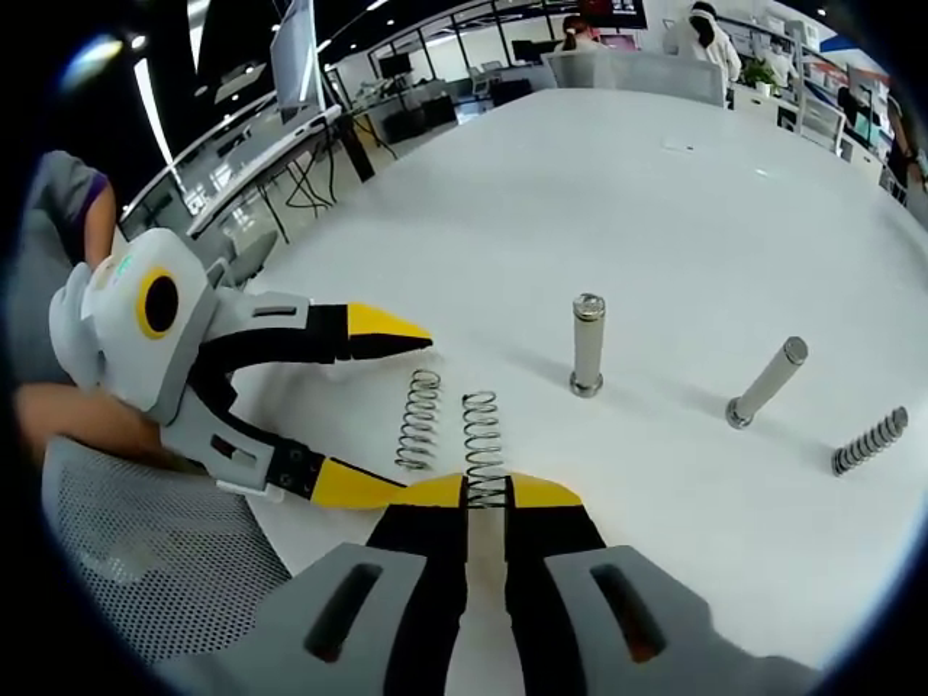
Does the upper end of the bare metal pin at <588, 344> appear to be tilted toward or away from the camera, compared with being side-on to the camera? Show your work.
Ends: upper <589, 293>; lower <585, 396>
Axis, lower to upper (right, down, forward): [-0.30, -0.57, -0.76]
Result: Toward
